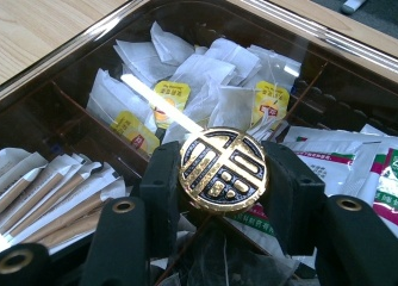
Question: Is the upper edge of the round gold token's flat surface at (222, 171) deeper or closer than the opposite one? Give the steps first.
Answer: Normal (right, down, forward): [-0.06, -0.52, -0.85]
Result: Deeper.

